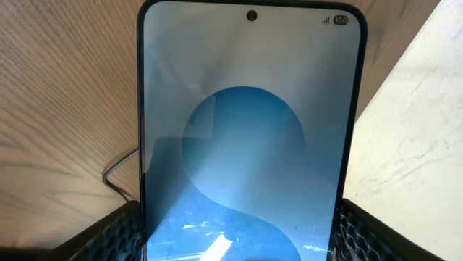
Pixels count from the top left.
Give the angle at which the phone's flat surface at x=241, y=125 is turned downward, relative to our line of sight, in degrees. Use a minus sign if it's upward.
10
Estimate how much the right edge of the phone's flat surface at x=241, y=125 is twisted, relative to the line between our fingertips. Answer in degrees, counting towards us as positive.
2
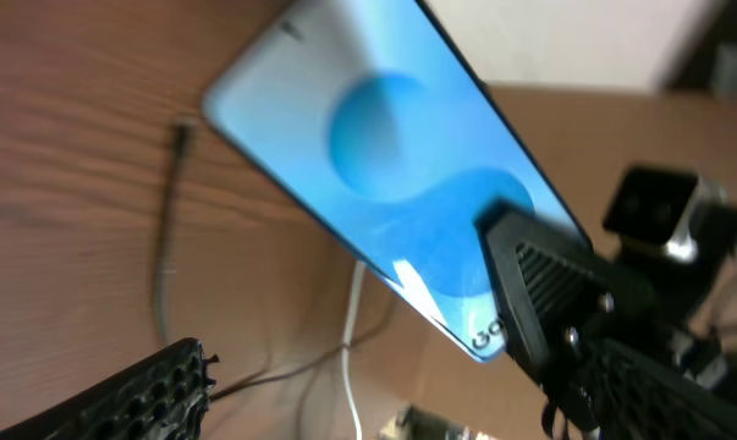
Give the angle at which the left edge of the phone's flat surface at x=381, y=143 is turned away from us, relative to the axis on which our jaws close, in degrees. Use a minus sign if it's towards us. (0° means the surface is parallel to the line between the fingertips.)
-17
